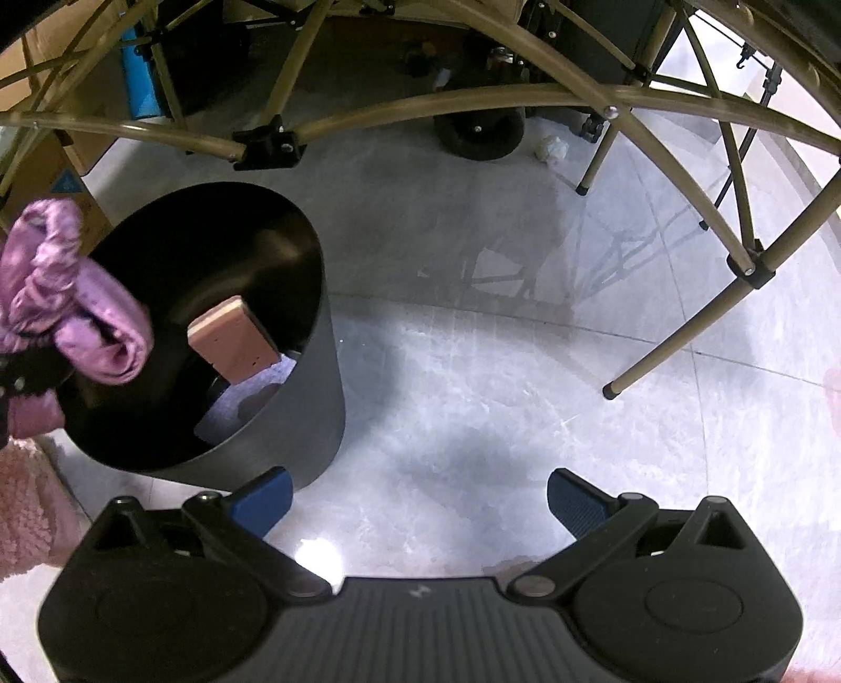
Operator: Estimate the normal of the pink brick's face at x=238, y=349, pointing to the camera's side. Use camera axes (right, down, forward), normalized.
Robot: (0.49, 0.68, -0.54)
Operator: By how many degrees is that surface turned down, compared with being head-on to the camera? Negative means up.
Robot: 44
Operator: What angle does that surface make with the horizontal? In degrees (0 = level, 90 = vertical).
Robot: 76 deg.
